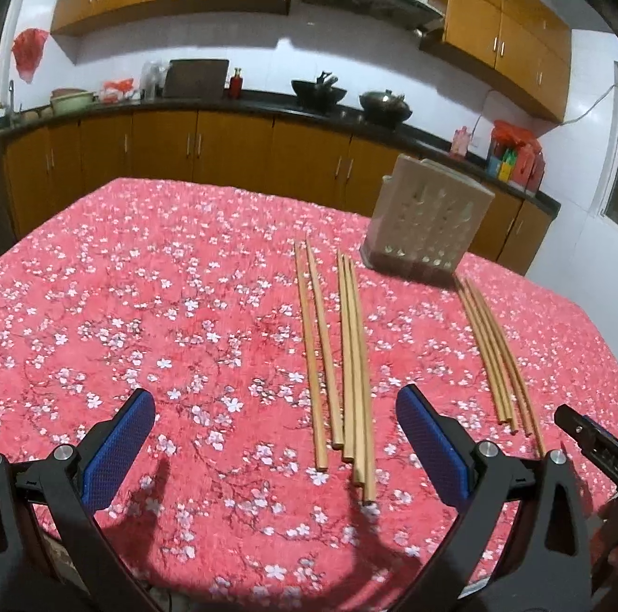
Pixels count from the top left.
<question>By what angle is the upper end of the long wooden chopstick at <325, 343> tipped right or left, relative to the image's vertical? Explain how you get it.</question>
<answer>Ends: upper <307, 237>; lower <338, 449>
Result: 8° left.</answer>
